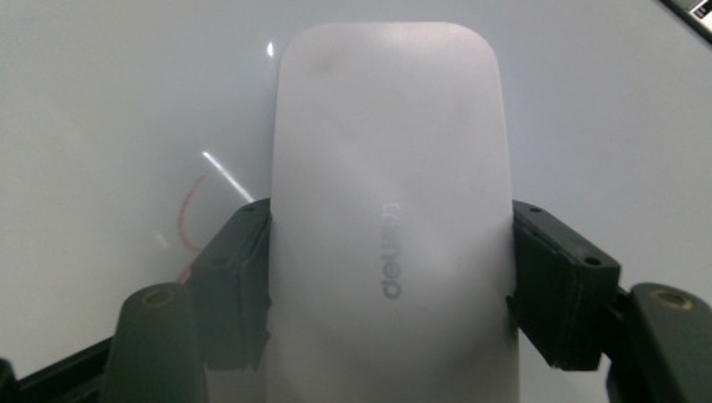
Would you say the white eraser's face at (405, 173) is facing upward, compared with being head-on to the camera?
yes

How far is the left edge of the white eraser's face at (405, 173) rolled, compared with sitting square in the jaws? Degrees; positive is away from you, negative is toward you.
2

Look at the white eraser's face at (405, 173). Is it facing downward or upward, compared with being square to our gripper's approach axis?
upward

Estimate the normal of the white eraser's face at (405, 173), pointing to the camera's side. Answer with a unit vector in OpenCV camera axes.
x=-0.02, y=-0.23, z=-0.97

